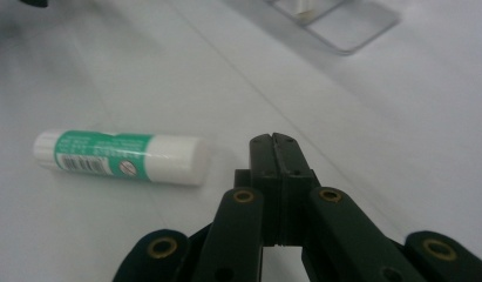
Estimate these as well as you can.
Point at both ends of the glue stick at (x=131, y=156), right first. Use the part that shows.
(x=208, y=163) and (x=33, y=147)
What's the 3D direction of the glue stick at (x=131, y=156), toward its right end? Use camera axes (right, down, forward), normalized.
(0.97, 0.07, -0.22)
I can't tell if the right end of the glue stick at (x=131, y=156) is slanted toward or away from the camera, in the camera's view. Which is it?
toward
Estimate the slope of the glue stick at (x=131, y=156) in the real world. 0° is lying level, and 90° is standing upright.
0°
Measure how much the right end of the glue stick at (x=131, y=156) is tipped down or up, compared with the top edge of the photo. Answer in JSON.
{"direction": "down", "degrees": 5}
